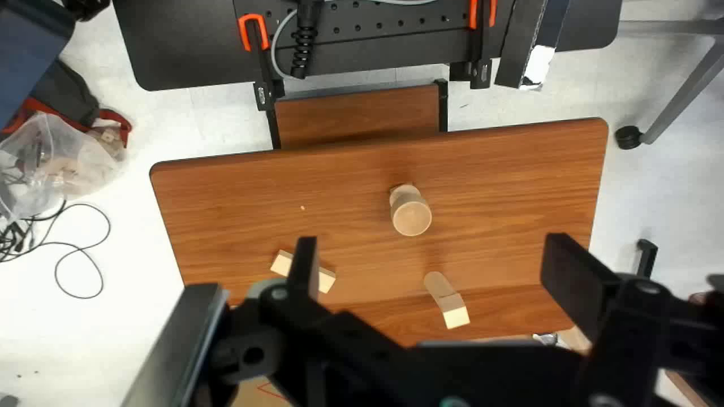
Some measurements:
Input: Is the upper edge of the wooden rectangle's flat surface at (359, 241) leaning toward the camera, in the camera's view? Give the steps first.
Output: Normal (right, down, forward): x=0.05, y=0.45, z=-0.89
Result: yes
